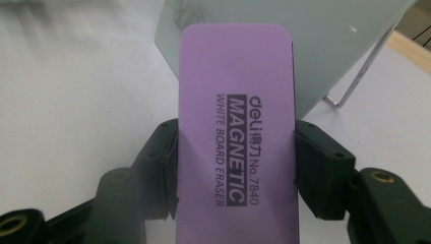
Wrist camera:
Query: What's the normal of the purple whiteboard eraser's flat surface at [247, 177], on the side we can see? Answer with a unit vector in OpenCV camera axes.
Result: (-0.01, -0.04, -1.00)
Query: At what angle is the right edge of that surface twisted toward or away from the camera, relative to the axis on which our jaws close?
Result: 1 degree toward the camera
